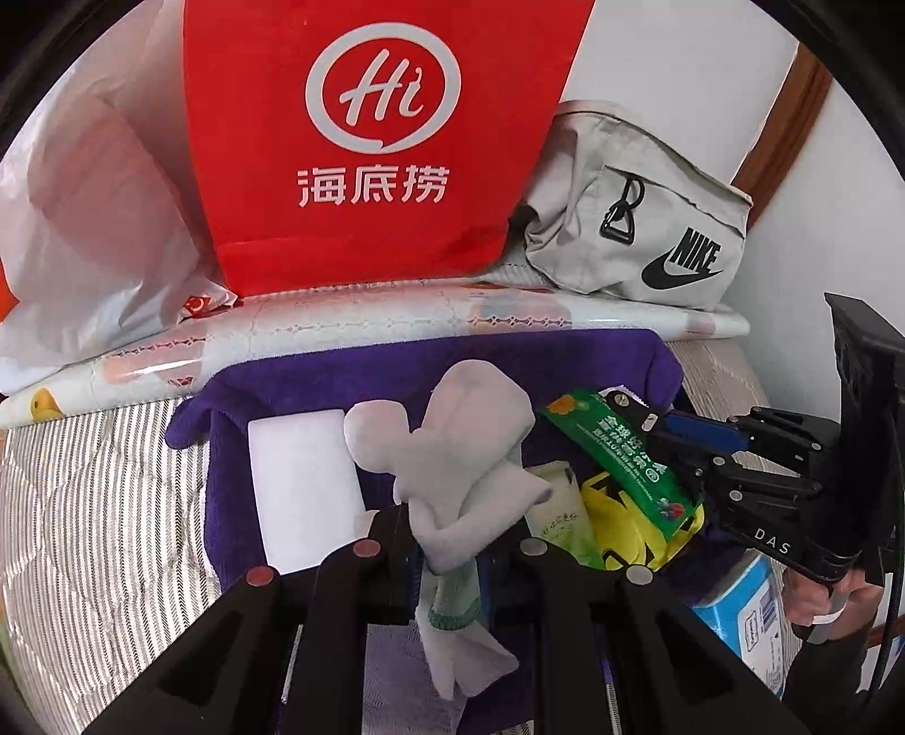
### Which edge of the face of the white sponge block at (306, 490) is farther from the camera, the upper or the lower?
upper

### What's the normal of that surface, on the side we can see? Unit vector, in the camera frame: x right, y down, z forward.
(0.30, -0.53, -0.79)

